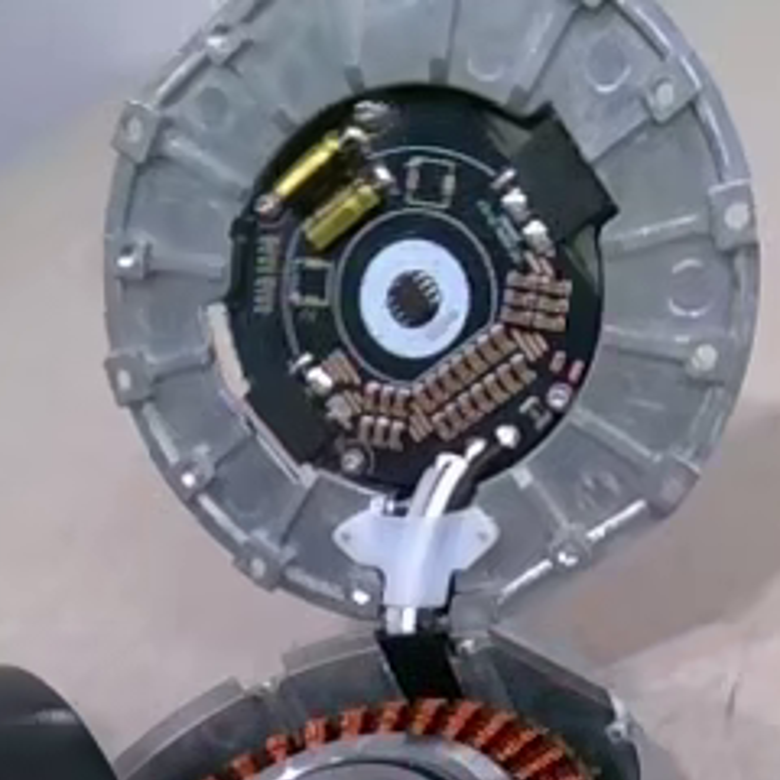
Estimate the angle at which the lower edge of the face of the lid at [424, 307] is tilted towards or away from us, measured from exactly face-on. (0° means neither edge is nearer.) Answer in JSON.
{"direction": "away", "degrees": 6}
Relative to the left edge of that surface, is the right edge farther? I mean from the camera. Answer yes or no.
No
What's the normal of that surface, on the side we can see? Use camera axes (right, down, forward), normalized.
(-0.29, 0.16, -0.94)
